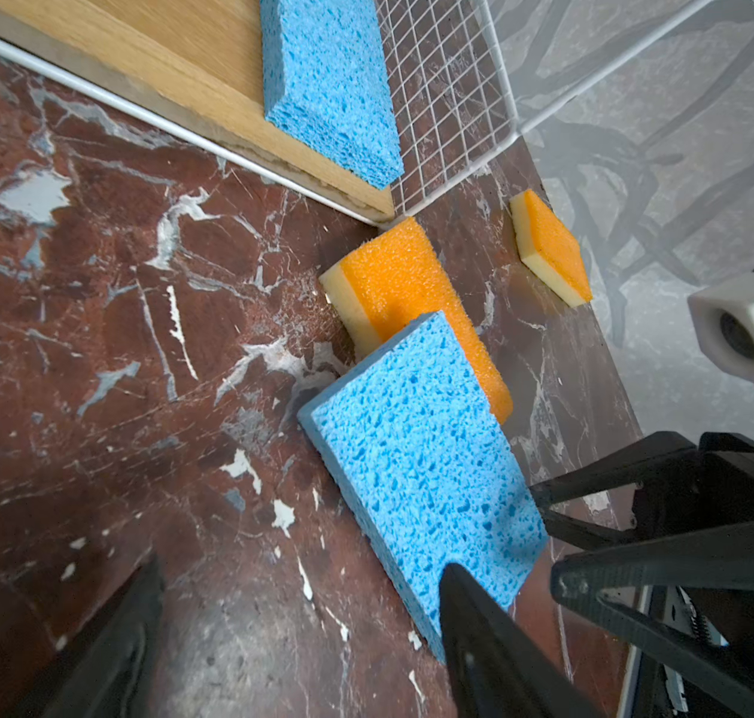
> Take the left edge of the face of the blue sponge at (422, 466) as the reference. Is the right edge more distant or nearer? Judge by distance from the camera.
more distant
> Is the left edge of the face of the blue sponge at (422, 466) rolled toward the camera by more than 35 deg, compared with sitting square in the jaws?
no
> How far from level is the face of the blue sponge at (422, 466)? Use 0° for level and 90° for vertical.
19 deg
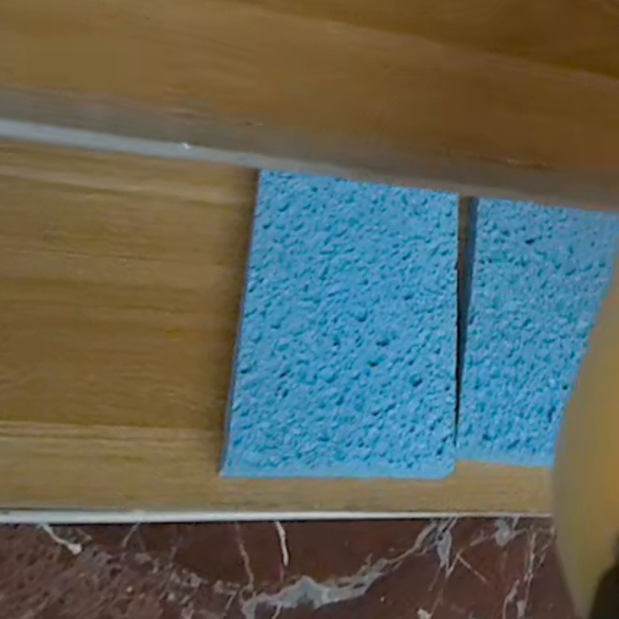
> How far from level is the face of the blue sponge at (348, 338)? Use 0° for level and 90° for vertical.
2 deg
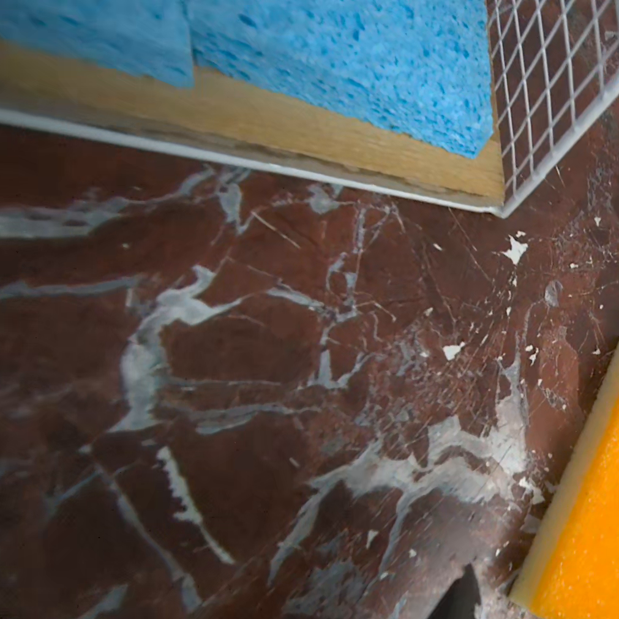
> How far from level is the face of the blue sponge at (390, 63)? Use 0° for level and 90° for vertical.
1 deg
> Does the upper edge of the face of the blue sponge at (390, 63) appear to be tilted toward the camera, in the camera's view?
no
